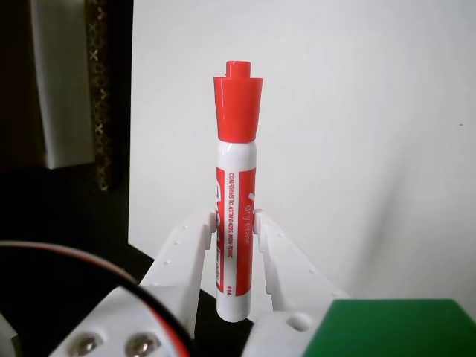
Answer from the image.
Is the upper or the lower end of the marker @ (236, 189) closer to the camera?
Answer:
the upper end
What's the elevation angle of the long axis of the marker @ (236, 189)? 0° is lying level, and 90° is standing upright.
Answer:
3°
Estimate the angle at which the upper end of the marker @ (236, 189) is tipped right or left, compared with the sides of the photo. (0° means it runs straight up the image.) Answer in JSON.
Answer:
{"direction": "right", "degrees": 1}
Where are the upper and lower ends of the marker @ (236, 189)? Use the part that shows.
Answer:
(238, 61) and (234, 321)
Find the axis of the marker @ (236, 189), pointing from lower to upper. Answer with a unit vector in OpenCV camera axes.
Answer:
x=0.02, y=-0.95, z=-0.32
